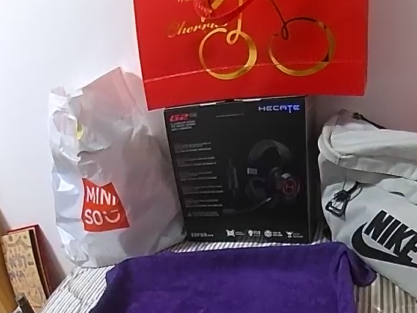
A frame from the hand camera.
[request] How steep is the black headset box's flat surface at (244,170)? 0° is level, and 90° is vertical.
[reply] 89°
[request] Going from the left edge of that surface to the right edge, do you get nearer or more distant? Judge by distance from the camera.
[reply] Nearer
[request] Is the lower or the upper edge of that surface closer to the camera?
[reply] The upper edge
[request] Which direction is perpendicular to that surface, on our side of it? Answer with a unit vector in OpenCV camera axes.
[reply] [-0.35, 0.32, -0.88]
